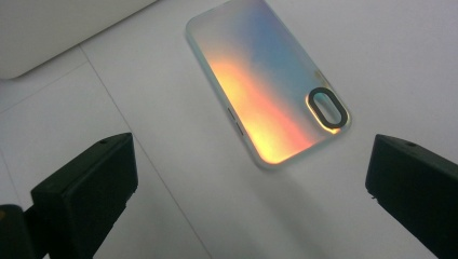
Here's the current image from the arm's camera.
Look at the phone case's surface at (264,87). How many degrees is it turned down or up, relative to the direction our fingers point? up by 39°
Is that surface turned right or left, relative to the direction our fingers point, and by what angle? left by 5°
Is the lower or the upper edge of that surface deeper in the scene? upper
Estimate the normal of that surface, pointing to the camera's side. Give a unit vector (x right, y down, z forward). x=-0.06, y=-0.35, z=-0.93
